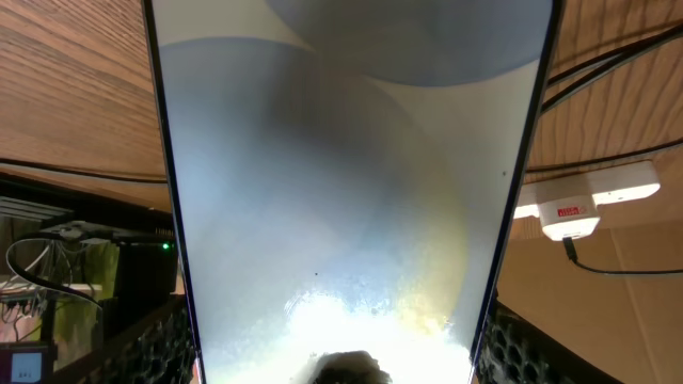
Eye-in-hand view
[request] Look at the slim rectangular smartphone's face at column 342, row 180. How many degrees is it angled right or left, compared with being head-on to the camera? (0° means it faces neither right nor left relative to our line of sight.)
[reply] 3 degrees left
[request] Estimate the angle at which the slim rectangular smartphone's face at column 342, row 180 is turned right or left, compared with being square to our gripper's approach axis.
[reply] 3 degrees left
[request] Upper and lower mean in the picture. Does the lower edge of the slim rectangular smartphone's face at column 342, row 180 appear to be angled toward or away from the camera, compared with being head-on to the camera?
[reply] Away
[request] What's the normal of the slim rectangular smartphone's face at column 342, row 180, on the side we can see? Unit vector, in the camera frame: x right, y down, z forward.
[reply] [-0.05, 0.35, -0.93]
